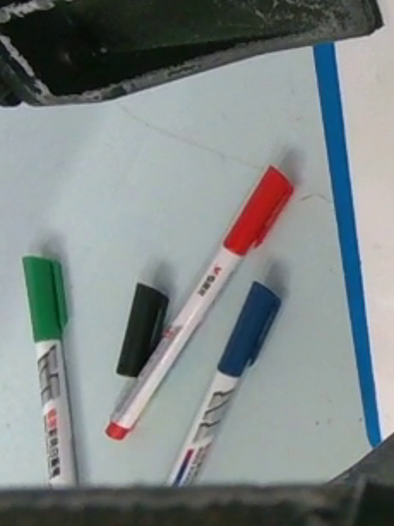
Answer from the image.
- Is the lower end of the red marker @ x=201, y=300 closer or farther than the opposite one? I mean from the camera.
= farther
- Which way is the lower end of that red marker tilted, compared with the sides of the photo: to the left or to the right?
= to the left
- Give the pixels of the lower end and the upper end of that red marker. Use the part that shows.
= x=110, y=437 and x=284, y=175
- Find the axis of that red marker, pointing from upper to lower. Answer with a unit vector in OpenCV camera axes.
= (-0.51, 0.83, 0.20)
